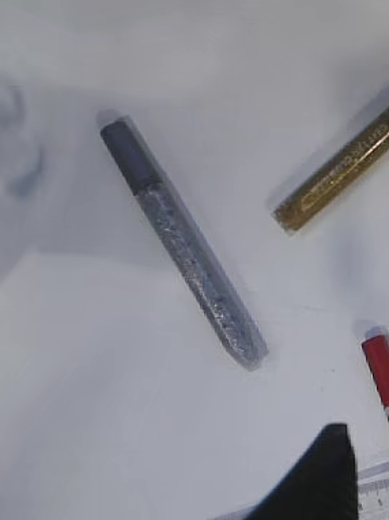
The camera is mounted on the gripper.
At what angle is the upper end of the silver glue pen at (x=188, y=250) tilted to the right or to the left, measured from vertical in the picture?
left by 32°
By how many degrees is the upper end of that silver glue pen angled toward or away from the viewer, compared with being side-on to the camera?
away by 9°
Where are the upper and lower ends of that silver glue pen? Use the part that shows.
(x=108, y=124) and (x=260, y=365)
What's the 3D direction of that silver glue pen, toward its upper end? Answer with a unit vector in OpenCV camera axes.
(-0.50, -0.86, 0.13)
